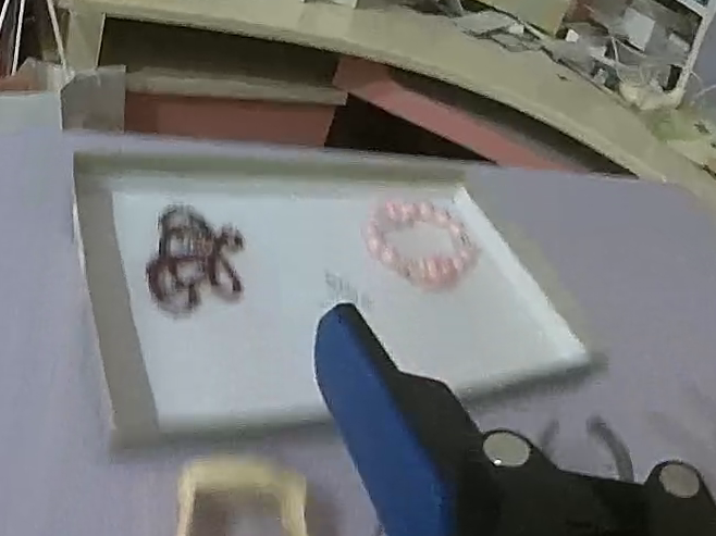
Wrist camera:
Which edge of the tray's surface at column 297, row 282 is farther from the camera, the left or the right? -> Right.
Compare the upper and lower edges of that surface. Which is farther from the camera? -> Upper.
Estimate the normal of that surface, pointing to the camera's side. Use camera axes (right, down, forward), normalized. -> (0.35, -0.72, -0.60)
